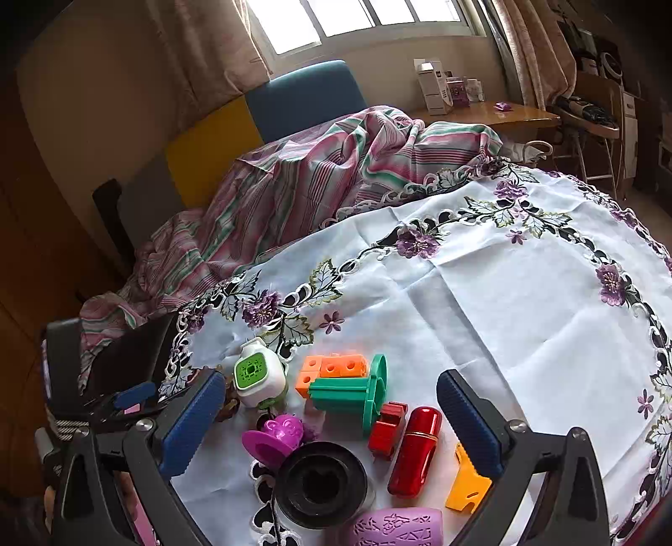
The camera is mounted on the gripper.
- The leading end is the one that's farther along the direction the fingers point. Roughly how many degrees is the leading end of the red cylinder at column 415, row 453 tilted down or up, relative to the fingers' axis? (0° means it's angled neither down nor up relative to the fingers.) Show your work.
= Ends: upper column 427, row 406; lower column 401, row 498
Axis, lower to upper (right, down, forward): x=0.32, y=-0.71, z=0.63
Fingers: x=-0.02, y=-0.18, z=0.98
Result: 39° up
